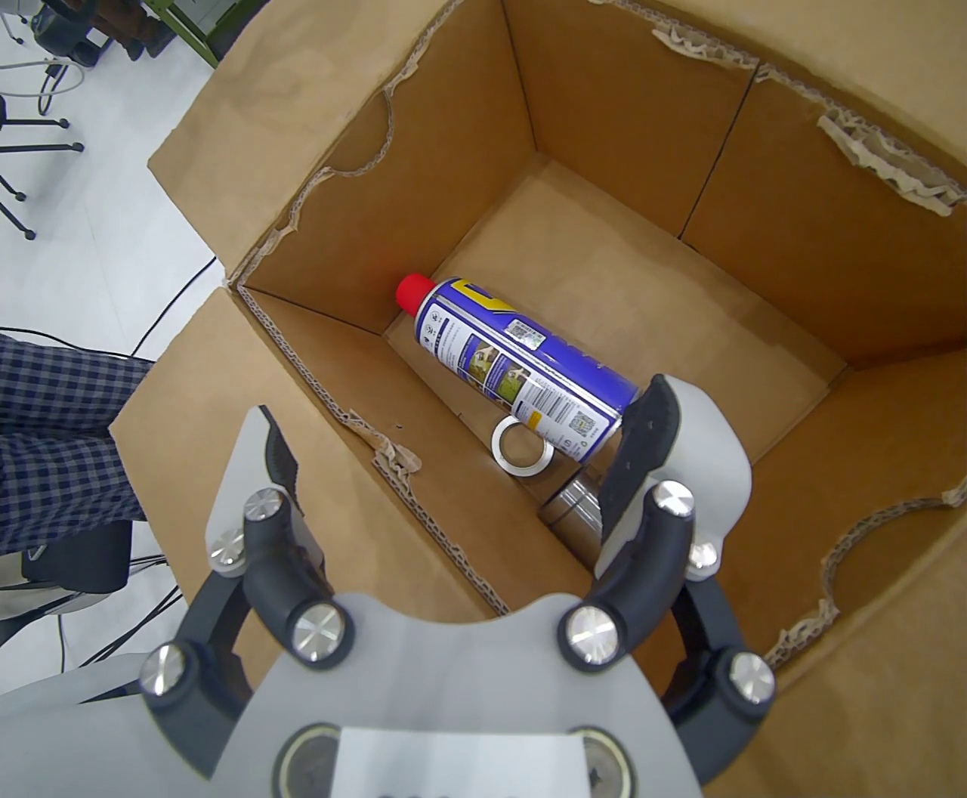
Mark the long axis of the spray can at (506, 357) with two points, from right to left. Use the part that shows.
(612, 435) and (401, 281)
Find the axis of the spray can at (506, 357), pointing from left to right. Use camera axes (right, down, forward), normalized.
[0.76, 0.60, -0.26]
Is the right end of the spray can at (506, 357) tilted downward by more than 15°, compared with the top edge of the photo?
yes
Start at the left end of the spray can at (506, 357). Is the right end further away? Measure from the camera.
no
